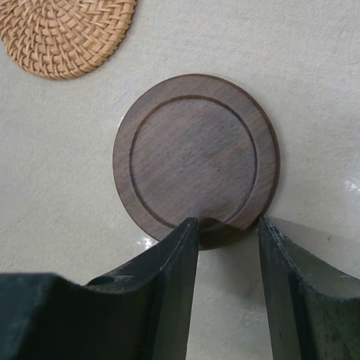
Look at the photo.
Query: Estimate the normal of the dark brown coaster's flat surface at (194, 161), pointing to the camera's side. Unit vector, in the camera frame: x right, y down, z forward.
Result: [-0.39, 0.02, -0.92]
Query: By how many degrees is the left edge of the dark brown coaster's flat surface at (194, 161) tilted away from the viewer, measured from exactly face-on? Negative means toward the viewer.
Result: 20
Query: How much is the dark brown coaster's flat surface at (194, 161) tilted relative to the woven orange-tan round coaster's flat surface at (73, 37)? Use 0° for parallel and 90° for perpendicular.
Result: 1°
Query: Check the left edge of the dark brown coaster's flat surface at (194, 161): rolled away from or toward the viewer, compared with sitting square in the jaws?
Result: away
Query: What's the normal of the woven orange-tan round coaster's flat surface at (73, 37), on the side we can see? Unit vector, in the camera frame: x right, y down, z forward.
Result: [-0.40, 0.04, -0.92]
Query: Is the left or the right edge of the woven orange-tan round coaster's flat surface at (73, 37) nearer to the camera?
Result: right
